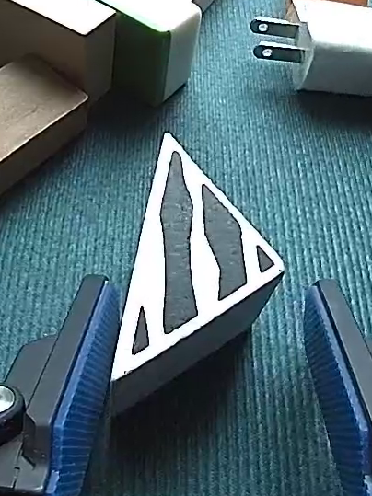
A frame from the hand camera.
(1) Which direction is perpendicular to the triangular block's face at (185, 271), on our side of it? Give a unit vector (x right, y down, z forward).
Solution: [0.10, -0.48, -0.87]
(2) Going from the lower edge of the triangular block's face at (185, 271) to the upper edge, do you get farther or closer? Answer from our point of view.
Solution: farther
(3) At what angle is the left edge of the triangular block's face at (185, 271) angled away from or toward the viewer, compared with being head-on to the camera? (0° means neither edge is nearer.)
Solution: toward the viewer by 6°
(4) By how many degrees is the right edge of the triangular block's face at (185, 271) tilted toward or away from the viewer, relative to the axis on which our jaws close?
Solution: away from the viewer by 7°
